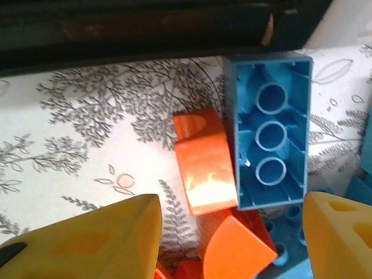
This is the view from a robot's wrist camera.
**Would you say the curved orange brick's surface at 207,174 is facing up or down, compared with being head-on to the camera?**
down

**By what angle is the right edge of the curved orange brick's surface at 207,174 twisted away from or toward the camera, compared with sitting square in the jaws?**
away by 10°

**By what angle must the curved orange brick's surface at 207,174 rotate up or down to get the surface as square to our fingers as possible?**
turn it down by 12°

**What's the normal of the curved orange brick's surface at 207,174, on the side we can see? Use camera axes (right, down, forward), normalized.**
(0.04, 0.37, -0.93)

